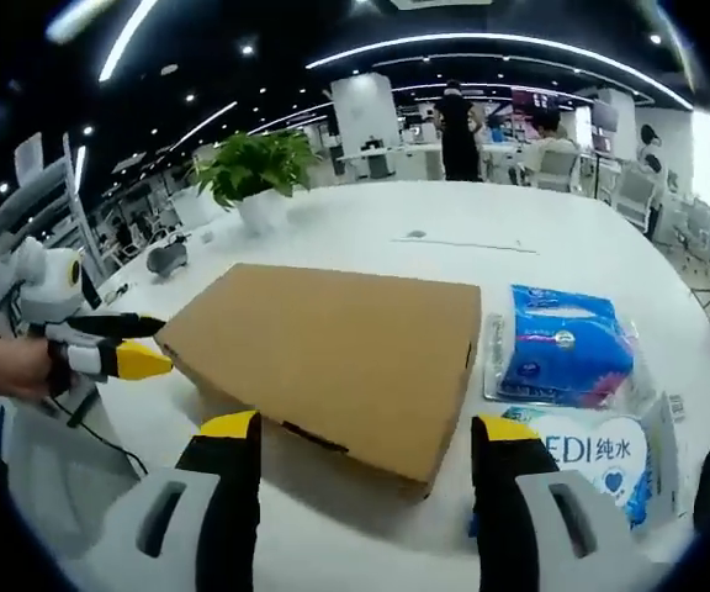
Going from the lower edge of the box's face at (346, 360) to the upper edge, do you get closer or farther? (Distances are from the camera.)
Farther.

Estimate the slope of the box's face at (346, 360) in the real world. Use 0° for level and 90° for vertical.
3 degrees.

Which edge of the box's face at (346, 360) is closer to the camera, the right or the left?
The right edge.

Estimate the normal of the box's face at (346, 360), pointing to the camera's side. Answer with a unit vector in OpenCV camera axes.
(-0.22, -0.79, -0.57)

